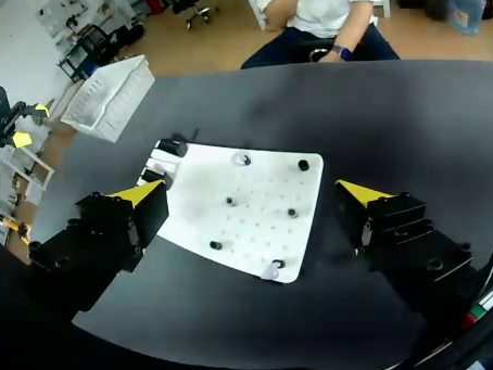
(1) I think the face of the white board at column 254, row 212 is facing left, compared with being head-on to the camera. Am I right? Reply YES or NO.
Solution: YES
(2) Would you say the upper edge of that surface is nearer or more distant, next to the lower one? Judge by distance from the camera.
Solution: more distant
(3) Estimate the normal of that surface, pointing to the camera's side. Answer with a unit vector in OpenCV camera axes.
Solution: x=-0.39, y=-0.37, z=-0.84
